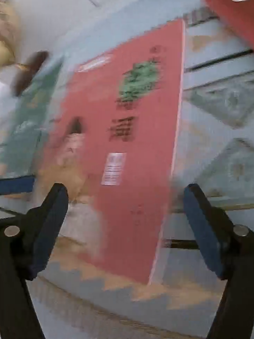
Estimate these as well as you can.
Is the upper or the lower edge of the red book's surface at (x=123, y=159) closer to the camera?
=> the lower edge
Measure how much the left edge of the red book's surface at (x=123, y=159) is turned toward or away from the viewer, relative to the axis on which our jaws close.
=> away from the viewer by 38 degrees
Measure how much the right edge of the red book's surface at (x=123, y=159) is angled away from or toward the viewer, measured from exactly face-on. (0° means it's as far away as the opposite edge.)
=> toward the viewer by 41 degrees
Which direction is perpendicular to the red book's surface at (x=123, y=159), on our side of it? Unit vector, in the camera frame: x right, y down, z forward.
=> (-0.60, -0.30, -0.74)
